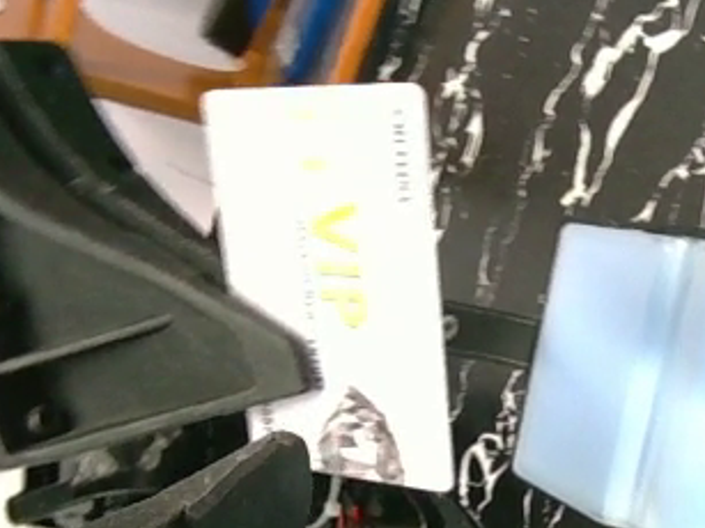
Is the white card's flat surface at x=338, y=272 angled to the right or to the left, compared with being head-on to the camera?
left
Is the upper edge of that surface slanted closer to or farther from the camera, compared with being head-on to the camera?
closer
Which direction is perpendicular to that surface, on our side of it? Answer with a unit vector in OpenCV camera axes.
x=-0.59, y=0.23, z=-0.77
